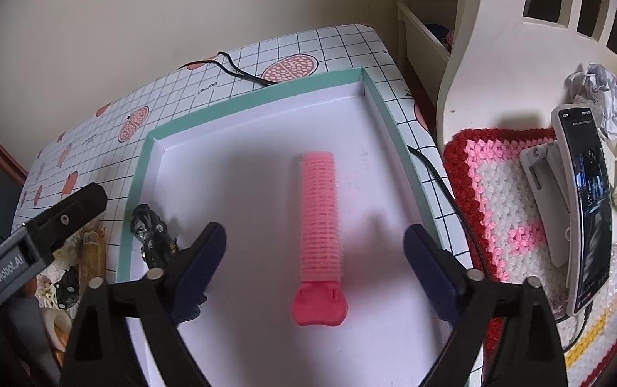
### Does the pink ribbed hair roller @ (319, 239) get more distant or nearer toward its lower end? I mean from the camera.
Nearer

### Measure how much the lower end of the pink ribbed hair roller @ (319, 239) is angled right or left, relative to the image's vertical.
Right by 1°

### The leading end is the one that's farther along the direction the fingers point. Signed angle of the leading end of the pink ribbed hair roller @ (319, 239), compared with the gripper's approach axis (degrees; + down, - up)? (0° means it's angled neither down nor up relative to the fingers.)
-38

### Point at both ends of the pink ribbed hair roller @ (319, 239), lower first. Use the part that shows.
(321, 326) and (318, 152)

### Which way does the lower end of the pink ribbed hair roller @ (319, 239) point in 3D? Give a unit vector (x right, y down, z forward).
x=0.00, y=0.88, z=-0.47

